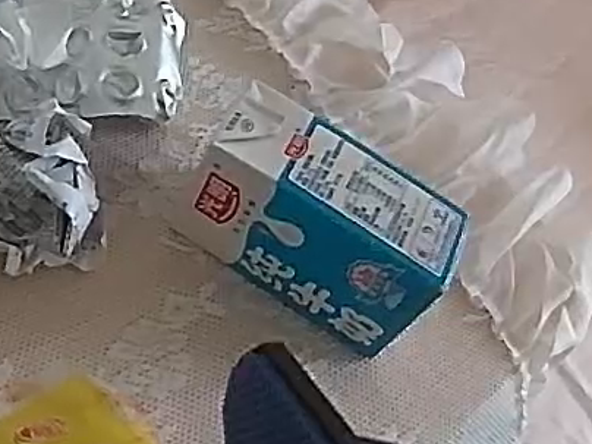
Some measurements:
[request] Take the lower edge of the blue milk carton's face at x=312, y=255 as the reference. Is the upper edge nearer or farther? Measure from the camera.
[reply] nearer
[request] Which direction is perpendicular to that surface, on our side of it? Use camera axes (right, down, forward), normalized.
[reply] x=-0.38, y=0.67, z=-0.64
